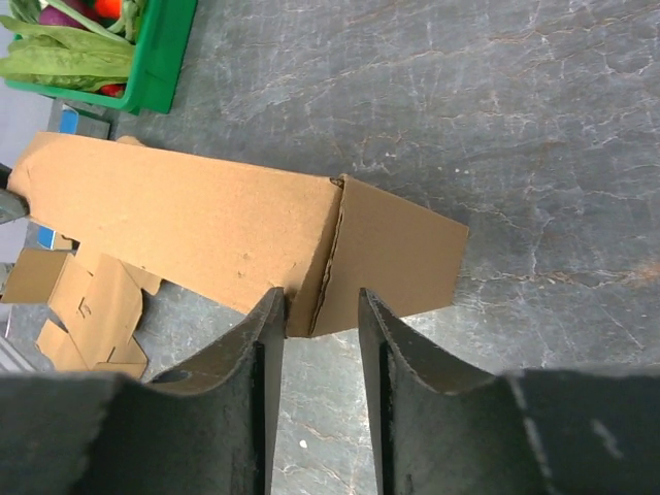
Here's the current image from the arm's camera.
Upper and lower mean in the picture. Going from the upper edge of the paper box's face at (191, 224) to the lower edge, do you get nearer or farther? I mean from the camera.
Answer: nearer
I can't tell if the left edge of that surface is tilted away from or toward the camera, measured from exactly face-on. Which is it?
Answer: away
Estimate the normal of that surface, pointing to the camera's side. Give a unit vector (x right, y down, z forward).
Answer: (-0.49, -0.19, -0.85)
